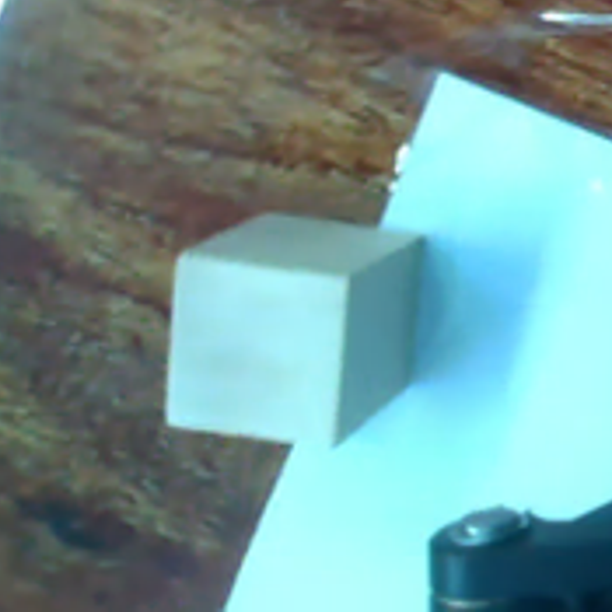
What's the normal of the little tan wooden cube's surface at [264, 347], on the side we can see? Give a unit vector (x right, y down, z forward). x=-0.42, y=0.27, z=-0.87
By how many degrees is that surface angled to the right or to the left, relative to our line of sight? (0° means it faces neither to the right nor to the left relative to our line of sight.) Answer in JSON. {"direction": "left", "degrees": 27}
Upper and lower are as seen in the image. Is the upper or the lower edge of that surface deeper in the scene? lower
